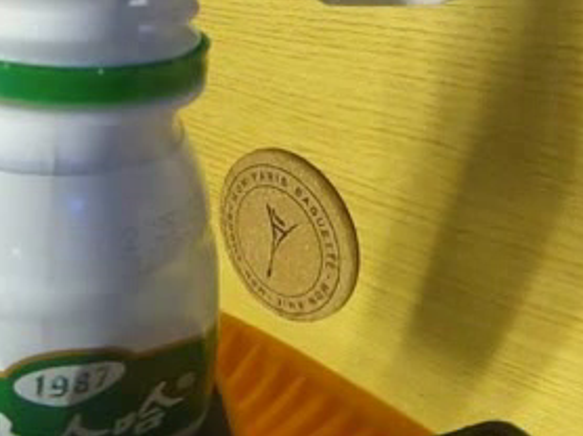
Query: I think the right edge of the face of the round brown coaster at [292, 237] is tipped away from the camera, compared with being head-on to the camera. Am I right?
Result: no
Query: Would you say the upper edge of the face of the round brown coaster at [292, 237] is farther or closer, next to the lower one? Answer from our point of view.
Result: closer
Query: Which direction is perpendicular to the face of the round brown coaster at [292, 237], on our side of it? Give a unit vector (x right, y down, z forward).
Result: x=-0.70, y=0.35, z=-0.62
